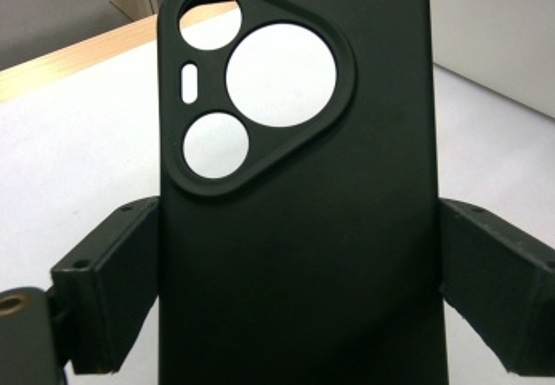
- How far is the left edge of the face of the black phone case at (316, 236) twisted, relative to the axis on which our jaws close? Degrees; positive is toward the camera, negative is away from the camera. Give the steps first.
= Normal (right, down, forward): (0.01, 0.02, -1.00)
Line between the fingertips: (1.00, 0.00, 0.03)
Result: -1
